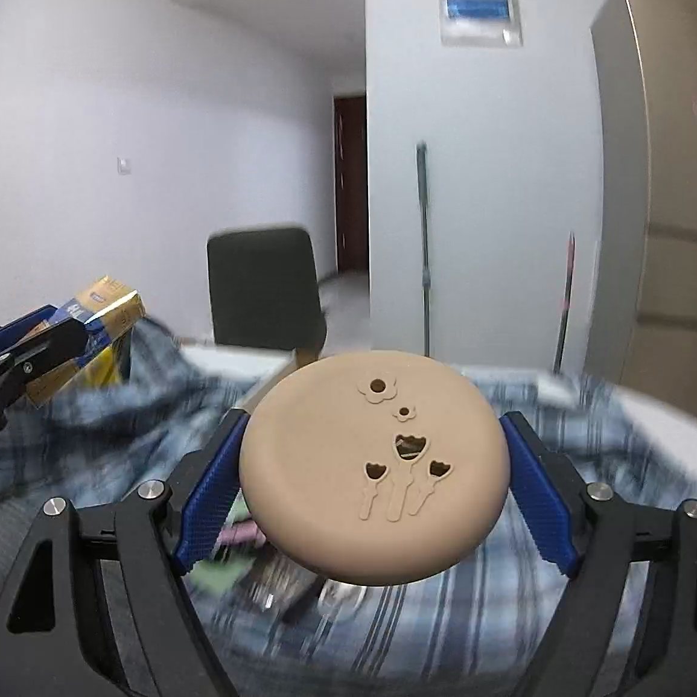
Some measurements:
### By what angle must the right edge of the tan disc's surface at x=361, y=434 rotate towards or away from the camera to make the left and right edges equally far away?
0°

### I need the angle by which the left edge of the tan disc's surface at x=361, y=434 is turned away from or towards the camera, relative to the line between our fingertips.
Towards by 1°

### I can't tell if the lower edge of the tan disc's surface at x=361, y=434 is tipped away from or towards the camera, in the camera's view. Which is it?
Towards

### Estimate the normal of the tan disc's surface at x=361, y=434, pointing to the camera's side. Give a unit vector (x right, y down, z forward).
(-0.03, -0.74, -0.67)

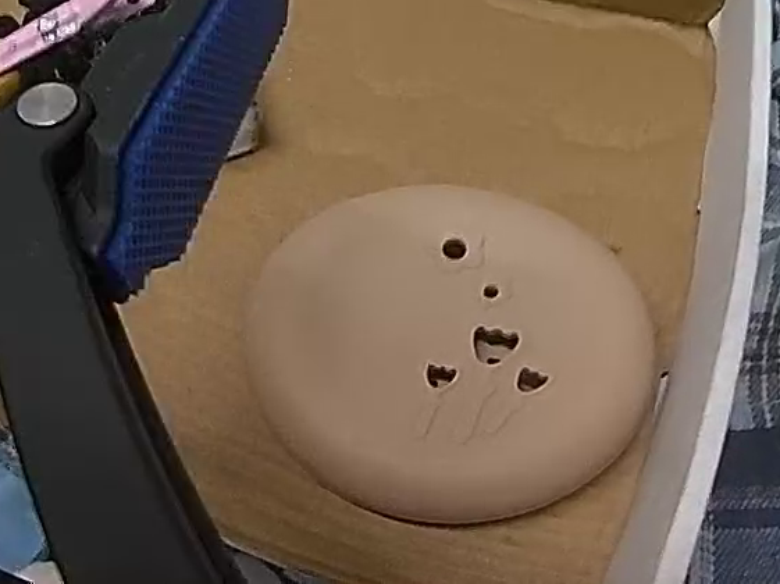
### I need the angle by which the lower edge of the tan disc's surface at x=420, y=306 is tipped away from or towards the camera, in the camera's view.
Towards by 25°

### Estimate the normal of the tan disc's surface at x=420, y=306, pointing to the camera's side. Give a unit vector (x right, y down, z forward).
(-0.09, -0.43, -0.90)

